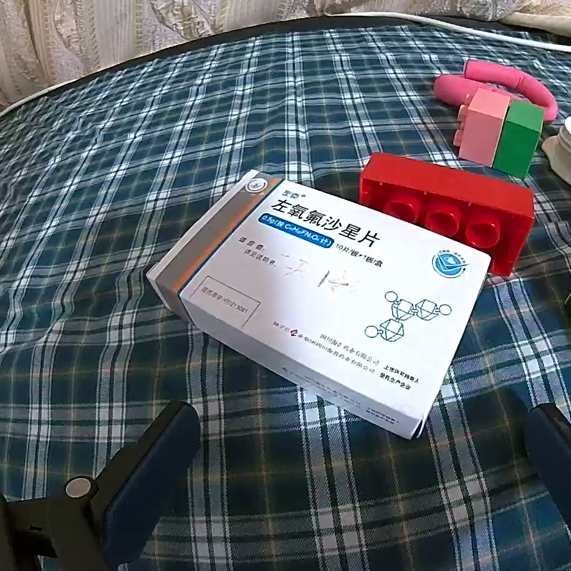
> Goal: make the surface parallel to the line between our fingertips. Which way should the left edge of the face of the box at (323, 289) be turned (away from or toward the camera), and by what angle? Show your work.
Normal (right, down, forward): [-0.14, -0.58, -0.80]
Line between the fingertips: [0.98, 0.00, -0.18]
Result: turn it 1° away from the camera
